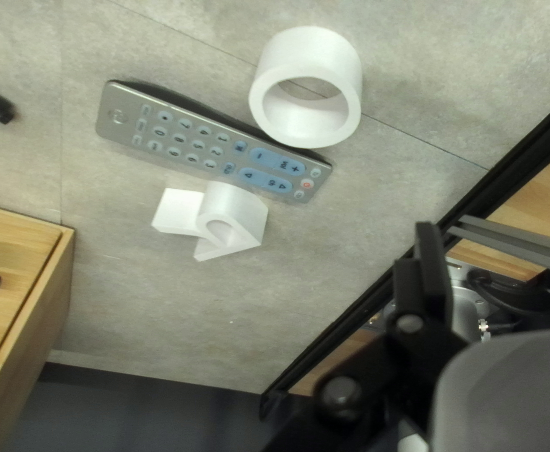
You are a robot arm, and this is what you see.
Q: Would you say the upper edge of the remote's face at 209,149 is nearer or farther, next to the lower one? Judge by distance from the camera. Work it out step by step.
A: Normal (right, down, forward): [-0.06, 0.78, -0.62]
Result: nearer
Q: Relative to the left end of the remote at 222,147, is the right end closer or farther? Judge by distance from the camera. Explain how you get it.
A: Ends: right 323,190; left 100,96
Axis, left to right (right, down, forward): [0.90, 0.32, 0.30]
Result: farther
